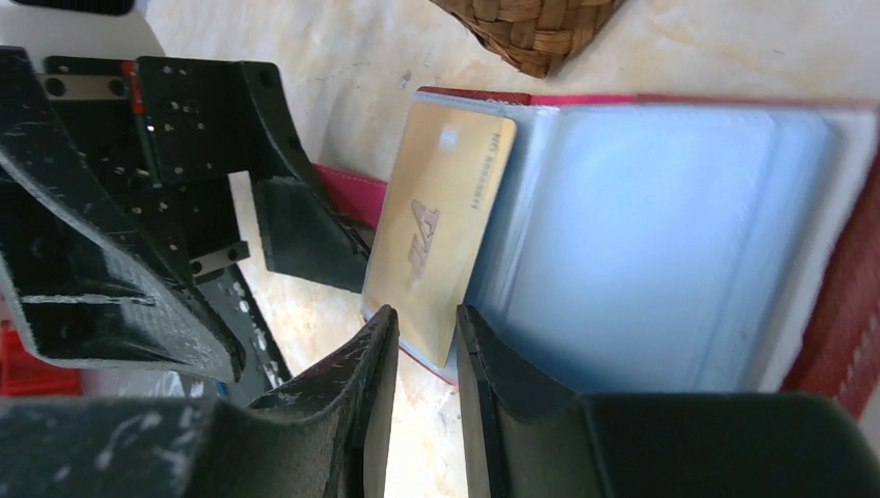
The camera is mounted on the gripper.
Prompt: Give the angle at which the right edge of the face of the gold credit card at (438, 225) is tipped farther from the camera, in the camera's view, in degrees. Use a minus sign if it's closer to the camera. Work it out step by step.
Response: Normal (right, down, forward): [-0.72, -0.02, -0.70]
Result: -46

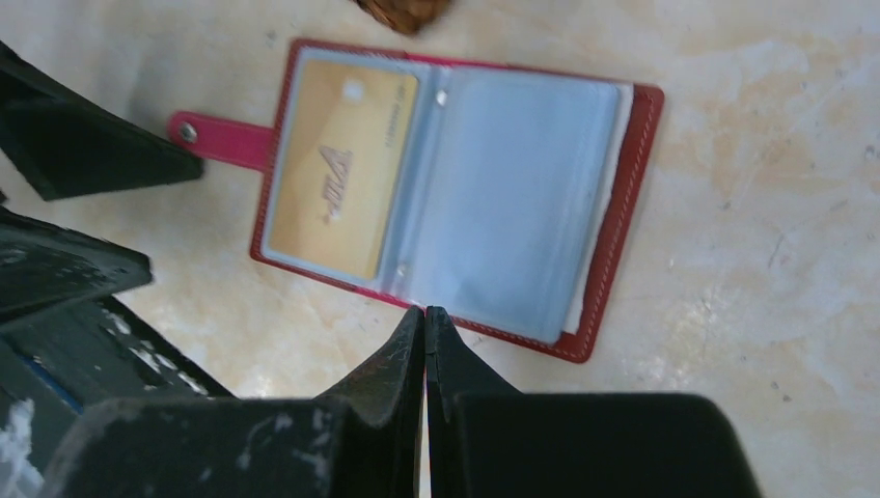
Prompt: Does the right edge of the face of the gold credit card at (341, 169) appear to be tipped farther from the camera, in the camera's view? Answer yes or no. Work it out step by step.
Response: Normal (right, down, forward): [-0.29, 0.01, -0.96]
Result: no

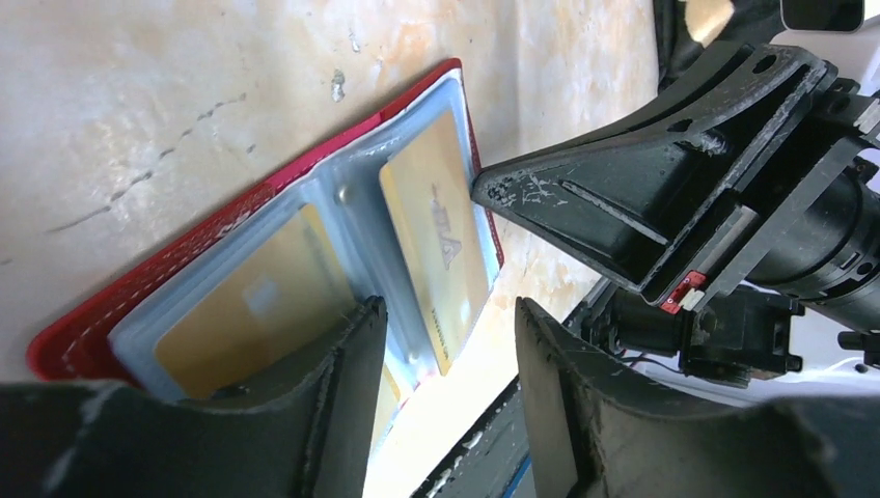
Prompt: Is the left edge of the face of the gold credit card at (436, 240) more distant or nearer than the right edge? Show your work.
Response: Normal (right, down, forward): [0.87, 0.10, -0.49]
Result: nearer

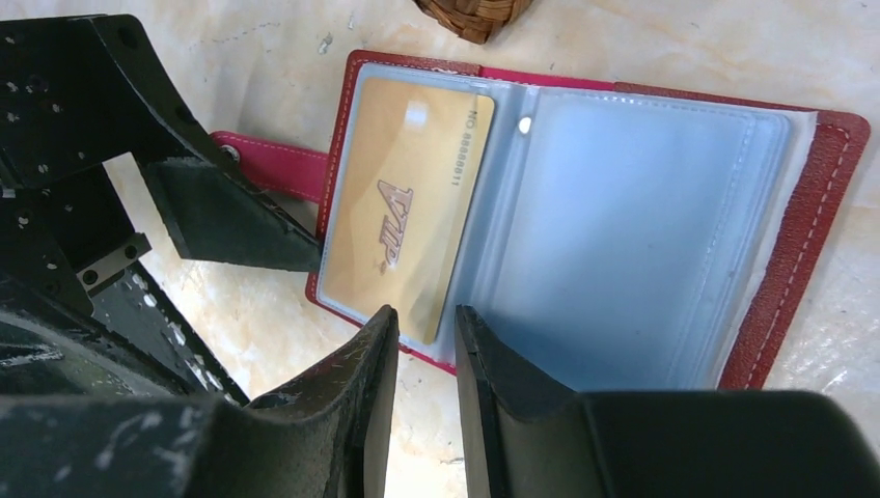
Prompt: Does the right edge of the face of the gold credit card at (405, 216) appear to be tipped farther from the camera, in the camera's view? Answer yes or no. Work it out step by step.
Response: Normal (right, down, forward): [-0.51, 0.05, -0.86]
Result: no

